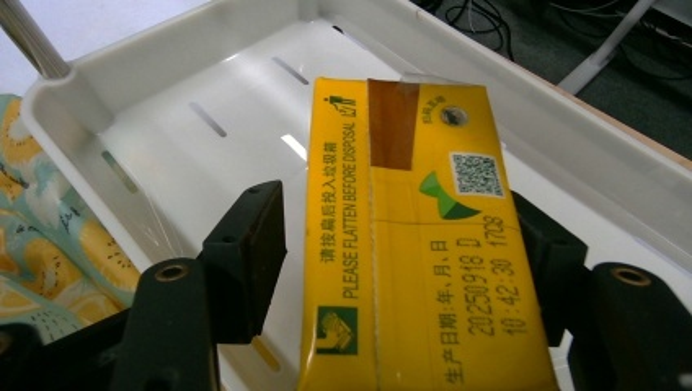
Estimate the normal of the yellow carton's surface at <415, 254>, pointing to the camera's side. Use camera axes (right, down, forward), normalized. [0.07, -0.48, -0.87]
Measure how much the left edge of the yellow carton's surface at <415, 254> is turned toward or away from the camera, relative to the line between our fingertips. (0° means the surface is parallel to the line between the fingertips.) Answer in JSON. {"direction": "toward", "degrees": 3}
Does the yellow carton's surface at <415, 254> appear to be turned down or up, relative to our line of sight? up
